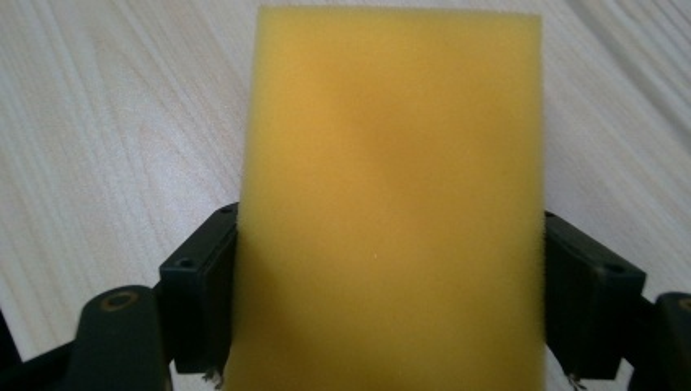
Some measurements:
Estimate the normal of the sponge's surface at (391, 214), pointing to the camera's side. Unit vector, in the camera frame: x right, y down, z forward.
[-0.02, -0.05, -1.00]

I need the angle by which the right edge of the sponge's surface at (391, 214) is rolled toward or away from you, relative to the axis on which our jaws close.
Toward by 2°.

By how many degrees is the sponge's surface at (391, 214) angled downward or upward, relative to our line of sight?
0°.

